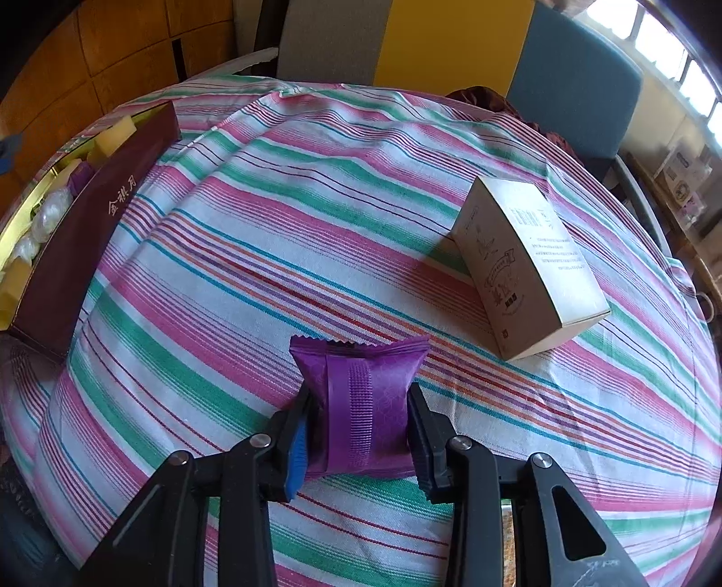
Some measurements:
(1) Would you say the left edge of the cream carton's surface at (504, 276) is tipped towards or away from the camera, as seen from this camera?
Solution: away from the camera
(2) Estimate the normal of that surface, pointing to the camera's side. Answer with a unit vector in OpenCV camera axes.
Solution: (-0.97, 0.13, -0.18)
